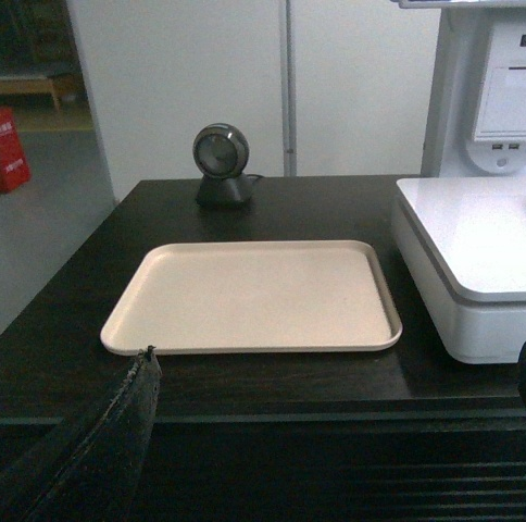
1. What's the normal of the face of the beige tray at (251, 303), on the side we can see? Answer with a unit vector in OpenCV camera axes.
(-0.07, -0.87, -0.48)
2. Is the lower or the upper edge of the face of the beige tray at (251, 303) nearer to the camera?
lower
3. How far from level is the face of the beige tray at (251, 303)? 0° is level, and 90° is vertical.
1°
